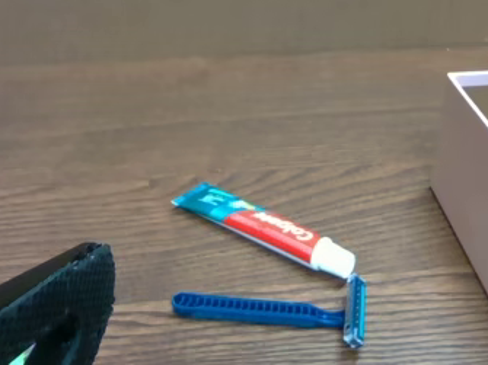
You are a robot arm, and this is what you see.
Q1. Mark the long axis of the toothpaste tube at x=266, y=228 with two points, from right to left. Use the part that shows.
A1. x=352, y=269 and x=180, y=186

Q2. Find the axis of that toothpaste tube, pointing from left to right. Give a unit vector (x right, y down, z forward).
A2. x=0.73, y=0.32, z=-0.61

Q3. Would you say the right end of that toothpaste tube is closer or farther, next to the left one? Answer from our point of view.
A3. closer

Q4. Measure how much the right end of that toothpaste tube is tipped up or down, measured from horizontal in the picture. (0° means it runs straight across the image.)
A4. down by 26°

